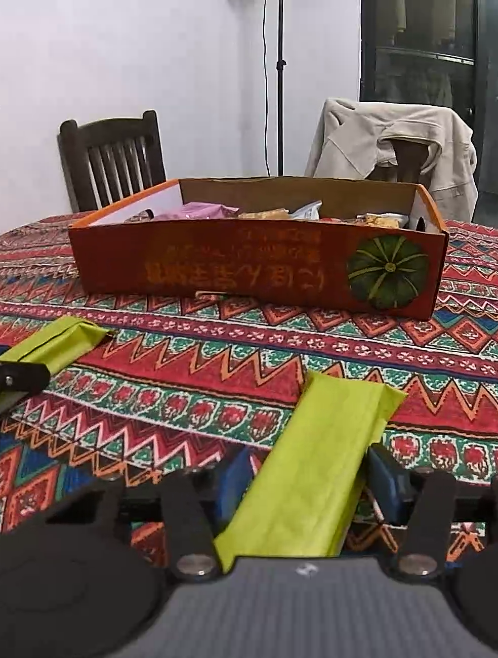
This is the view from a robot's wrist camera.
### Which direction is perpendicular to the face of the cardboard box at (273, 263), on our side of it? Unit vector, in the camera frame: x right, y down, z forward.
(-0.31, 0.56, -0.77)

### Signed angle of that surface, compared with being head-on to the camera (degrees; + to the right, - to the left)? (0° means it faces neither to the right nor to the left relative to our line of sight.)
-17

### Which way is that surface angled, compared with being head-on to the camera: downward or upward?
down

